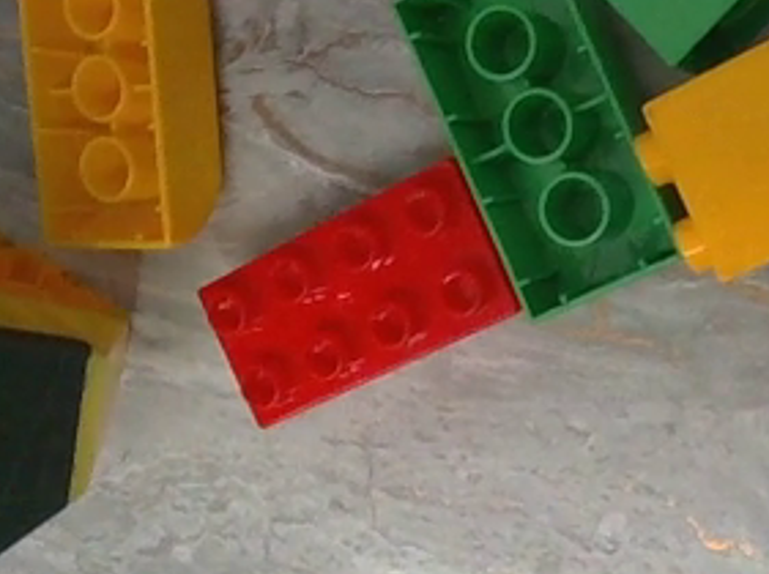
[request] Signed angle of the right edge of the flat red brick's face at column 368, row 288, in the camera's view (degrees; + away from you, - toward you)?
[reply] -28
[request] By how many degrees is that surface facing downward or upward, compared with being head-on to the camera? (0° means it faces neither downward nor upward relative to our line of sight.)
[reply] down by 9°
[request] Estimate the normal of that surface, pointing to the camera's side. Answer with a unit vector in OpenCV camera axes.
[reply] [-0.44, 0.14, -0.88]
